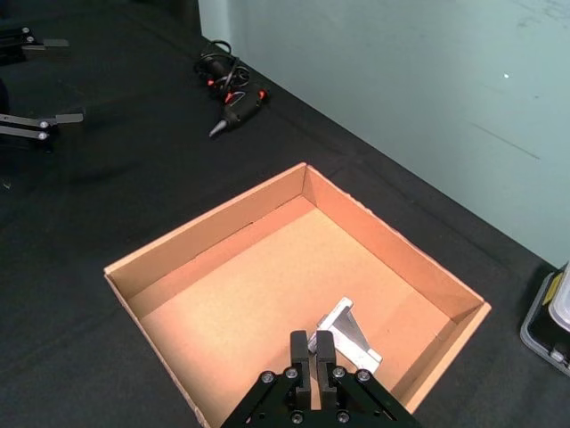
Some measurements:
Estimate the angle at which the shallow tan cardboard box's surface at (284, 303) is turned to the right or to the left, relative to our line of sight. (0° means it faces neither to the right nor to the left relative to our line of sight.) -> Right by 7 deg
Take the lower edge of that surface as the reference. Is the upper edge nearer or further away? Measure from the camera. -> Further away
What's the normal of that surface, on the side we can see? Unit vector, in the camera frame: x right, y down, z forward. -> [0.11, -0.66, -0.74]
